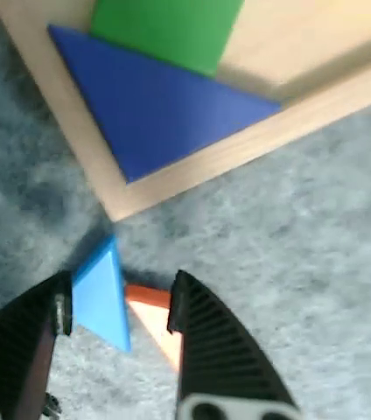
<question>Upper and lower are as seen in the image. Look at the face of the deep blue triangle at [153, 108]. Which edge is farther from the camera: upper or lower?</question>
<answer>The lower edge.</answer>
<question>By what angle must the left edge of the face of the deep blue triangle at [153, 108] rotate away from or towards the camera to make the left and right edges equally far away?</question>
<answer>Turn it away from the camera by 7 degrees.</answer>
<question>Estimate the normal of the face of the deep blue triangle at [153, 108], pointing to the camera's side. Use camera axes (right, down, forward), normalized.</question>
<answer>x=0.19, y=0.40, z=-0.90</answer>
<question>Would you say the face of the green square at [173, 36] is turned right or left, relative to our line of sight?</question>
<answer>Right.</answer>
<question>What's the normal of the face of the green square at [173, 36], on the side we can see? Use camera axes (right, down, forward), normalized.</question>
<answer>x=0.19, y=0.41, z=-0.89</answer>
